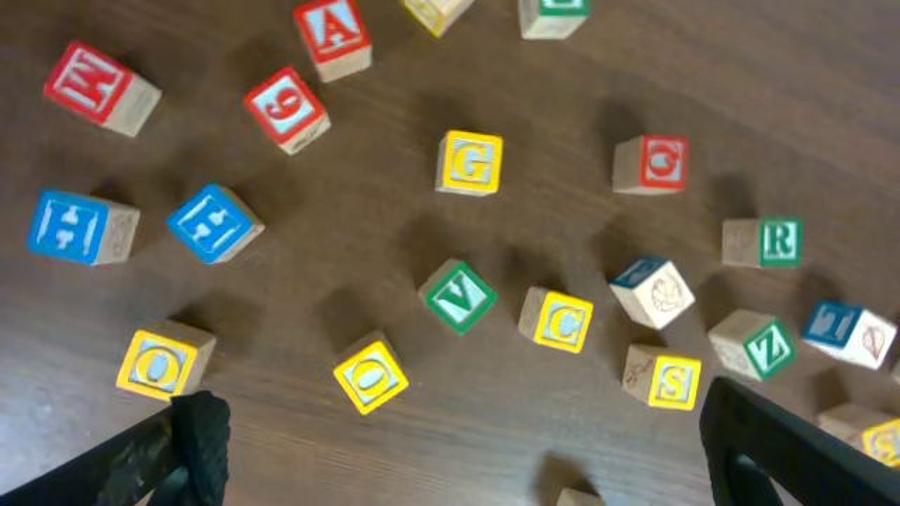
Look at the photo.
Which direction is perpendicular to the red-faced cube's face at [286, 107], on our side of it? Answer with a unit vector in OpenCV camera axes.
(0.21, 0.00, -0.98)
